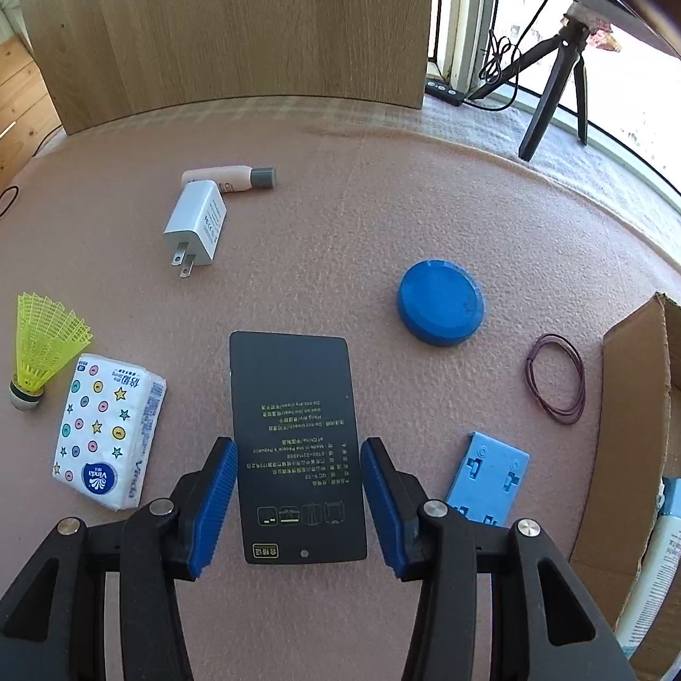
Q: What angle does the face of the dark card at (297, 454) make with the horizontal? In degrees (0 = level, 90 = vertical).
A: 6°
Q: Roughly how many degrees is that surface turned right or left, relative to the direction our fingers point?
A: Left by 4°
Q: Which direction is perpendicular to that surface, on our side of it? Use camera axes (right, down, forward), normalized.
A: (0.08, -0.31, -0.95)
